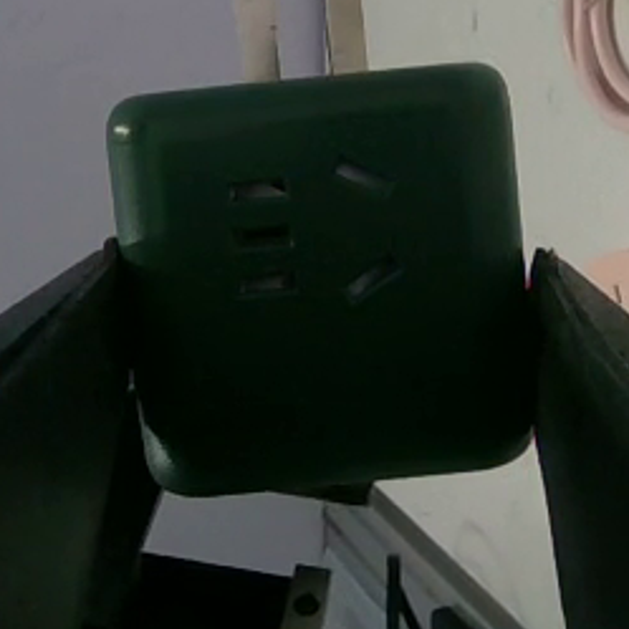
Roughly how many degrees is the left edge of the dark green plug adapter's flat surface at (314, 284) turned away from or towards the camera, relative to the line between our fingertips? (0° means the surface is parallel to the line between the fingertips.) towards by 2°
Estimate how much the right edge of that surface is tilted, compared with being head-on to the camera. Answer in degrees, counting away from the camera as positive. -2
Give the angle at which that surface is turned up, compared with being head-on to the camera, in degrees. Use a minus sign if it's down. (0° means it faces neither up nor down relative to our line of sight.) -8
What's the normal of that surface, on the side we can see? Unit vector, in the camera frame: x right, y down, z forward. [-0.03, 0.17, -0.98]
